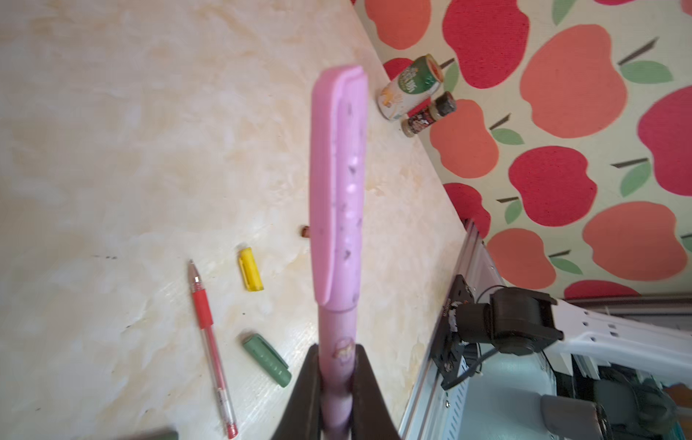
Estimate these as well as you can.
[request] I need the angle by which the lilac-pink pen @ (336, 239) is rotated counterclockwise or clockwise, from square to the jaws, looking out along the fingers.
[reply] 0°
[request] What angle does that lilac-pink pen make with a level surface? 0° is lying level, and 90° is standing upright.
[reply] 29°
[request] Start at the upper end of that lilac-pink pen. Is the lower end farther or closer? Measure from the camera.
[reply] farther
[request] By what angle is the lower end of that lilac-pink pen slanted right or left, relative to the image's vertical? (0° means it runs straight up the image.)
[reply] 0°
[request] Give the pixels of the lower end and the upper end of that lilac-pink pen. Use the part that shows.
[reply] (337, 436) and (336, 65)
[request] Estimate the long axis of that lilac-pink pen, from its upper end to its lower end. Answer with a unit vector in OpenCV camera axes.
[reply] x=-0.01, y=0.95, z=0.33
